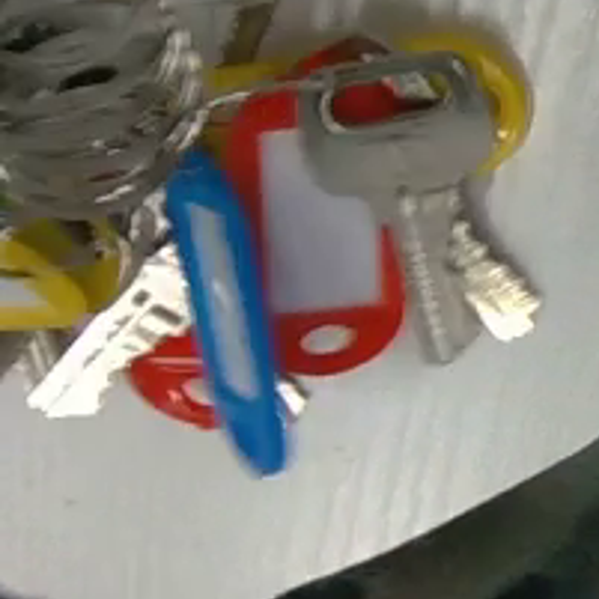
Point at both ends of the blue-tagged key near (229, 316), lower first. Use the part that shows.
(267, 476) and (192, 153)
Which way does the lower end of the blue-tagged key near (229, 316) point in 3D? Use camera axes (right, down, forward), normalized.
(0.17, 0.91, 0.38)
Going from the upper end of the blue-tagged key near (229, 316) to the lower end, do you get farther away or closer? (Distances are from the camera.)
farther away
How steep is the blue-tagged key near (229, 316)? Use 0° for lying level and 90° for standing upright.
2°
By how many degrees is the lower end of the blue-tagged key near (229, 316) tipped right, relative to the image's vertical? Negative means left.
13
